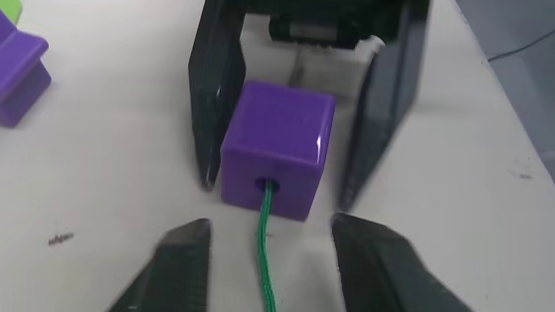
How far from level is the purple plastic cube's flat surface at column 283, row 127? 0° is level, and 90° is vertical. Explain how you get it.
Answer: Normal (right, down, forward): [0.06, -0.60, -0.80]
Up: [0.10, -0.66, -0.74]
Result: 5 degrees
